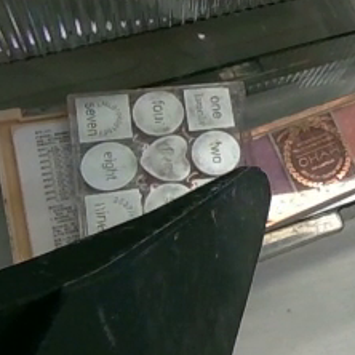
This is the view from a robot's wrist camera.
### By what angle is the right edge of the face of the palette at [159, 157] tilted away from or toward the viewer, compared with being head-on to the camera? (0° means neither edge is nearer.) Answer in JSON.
{"direction": "toward", "degrees": 1}

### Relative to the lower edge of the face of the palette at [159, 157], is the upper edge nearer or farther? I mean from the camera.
farther

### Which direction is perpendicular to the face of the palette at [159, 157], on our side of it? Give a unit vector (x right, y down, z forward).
[0.01, -0.20, -0.98]

